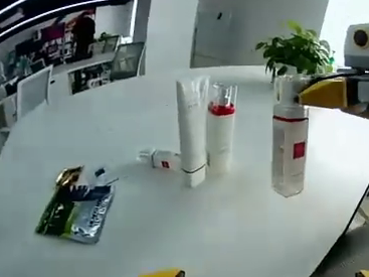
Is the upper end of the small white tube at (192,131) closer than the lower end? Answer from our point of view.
Yes.
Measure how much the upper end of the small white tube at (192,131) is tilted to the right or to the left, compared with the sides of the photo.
To the left by 2 degrees.
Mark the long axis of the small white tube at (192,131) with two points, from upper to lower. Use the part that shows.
(191,77) and (196,186)
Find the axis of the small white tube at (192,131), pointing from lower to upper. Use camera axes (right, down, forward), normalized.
[-0.08, -0.87, -0.48]
